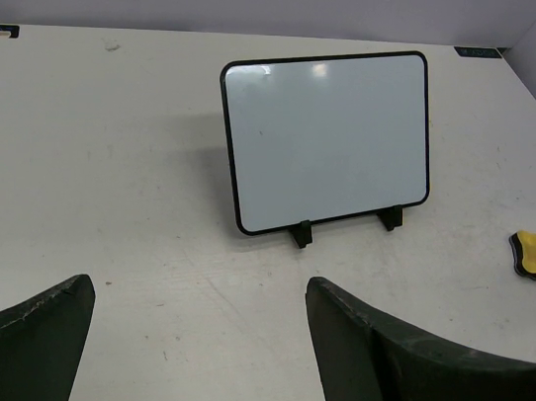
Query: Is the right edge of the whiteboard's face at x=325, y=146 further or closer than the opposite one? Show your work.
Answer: Normal (right, down, forward): (0.41, 0.07, -0.91)
Result: further
